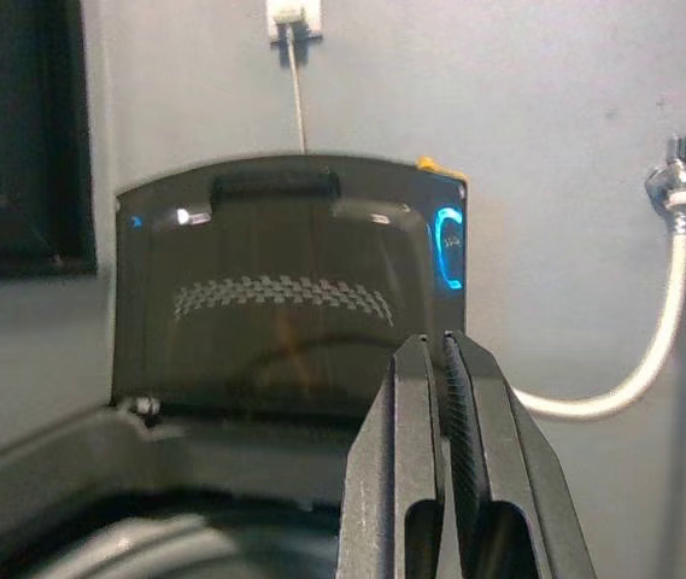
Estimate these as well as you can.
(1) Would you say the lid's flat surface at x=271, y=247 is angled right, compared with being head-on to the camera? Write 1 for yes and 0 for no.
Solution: 0
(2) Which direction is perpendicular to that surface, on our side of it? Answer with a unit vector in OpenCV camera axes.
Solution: (-0.27, 0.16, -0.95)
